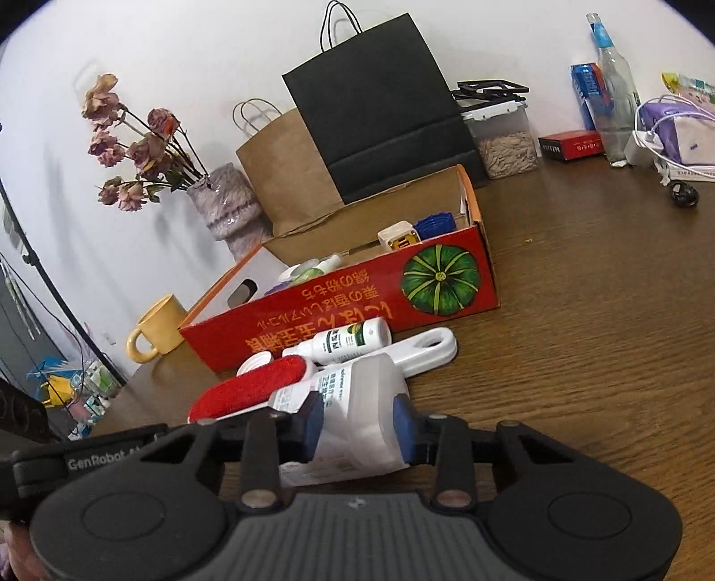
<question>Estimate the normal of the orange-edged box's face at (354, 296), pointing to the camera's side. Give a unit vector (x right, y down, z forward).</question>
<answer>[-0.20, 0.55, -0.81]</answer>
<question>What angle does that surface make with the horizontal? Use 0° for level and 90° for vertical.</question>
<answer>89°</answer>
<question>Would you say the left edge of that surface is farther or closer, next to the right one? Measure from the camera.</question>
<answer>farther</answer>
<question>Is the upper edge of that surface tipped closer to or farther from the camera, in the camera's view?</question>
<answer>closer</answer>
